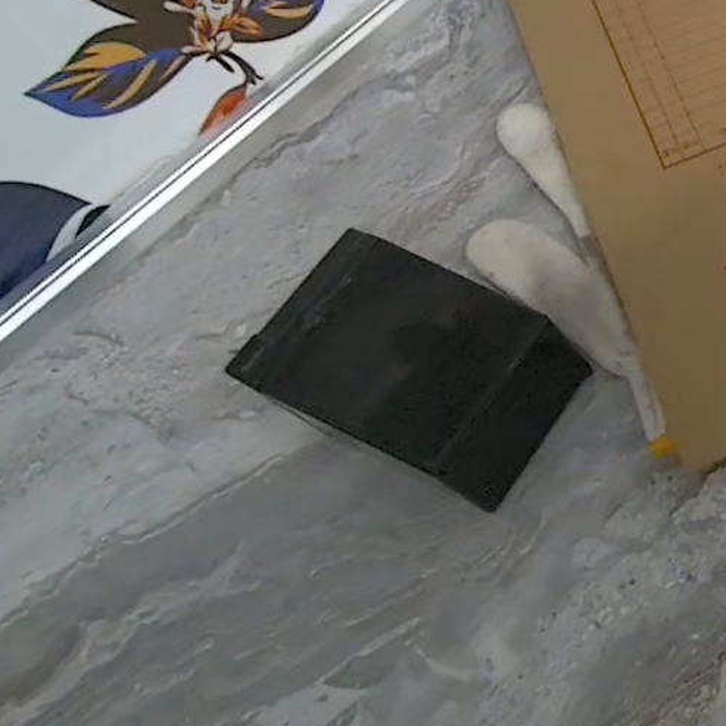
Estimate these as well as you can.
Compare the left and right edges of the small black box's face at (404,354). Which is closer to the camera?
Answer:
right
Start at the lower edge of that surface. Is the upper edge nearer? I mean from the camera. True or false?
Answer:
false
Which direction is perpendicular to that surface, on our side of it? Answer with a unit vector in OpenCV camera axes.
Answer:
(-0.52, -0.39, -0.76)
